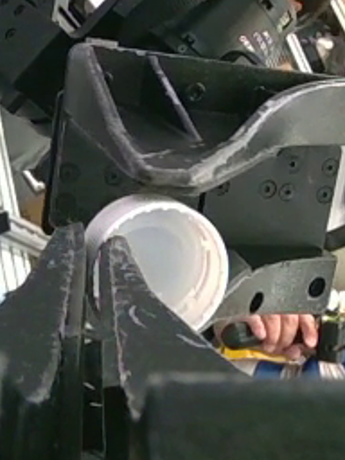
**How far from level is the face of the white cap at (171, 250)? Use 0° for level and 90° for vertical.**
55 degrees.

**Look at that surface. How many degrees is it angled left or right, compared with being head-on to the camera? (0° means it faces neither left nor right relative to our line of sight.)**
21 degrees right.

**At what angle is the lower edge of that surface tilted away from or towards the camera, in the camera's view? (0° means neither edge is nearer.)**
1 degree towards the camera.

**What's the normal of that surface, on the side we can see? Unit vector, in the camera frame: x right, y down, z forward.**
x=0.36, y=-0.04, z=-0.93

